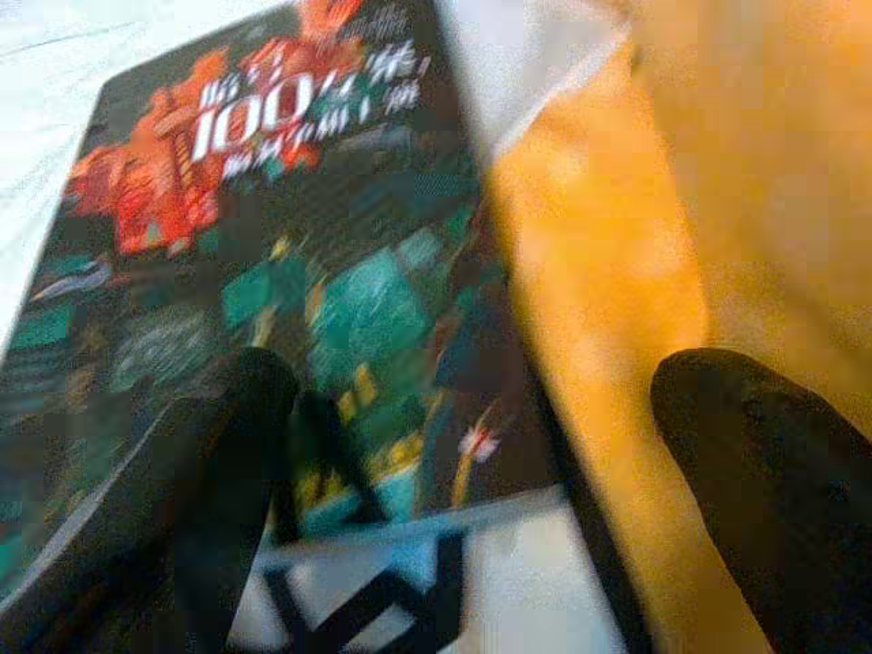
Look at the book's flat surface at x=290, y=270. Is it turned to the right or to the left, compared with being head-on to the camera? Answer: Left
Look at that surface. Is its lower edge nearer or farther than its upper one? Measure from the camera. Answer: Nearer
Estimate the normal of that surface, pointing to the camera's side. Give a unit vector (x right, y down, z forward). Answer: (-0.28, -0.49, -0.83)
